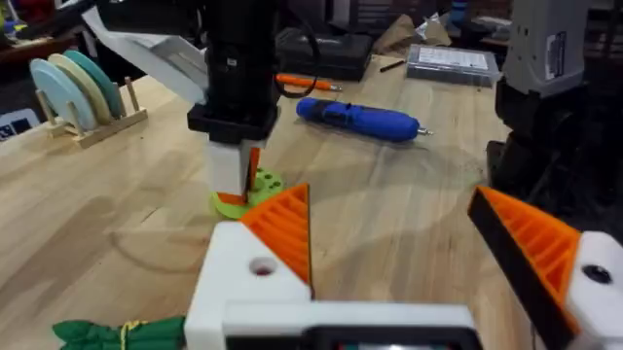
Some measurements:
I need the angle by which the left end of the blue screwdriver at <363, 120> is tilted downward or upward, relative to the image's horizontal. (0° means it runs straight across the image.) 12 deg upward
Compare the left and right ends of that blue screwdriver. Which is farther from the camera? The left end
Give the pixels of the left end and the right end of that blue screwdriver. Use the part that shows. <296, 106> and <432, 134>
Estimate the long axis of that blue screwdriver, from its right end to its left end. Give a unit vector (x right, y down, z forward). [-0.90, -0.25, 0.34]
